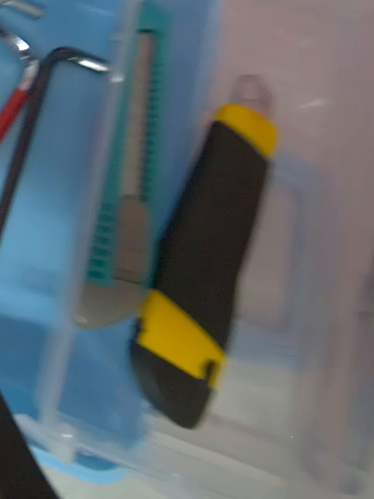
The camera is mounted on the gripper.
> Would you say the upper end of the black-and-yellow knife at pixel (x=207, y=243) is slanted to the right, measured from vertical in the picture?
Yes
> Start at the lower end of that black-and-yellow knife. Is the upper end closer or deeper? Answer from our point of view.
Deeper
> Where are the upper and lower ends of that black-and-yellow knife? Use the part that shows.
(x=260, y=77) and (x=154, y=410)
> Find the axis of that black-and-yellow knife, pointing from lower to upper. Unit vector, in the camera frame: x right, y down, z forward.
(0.33, -0.91, 0.25)
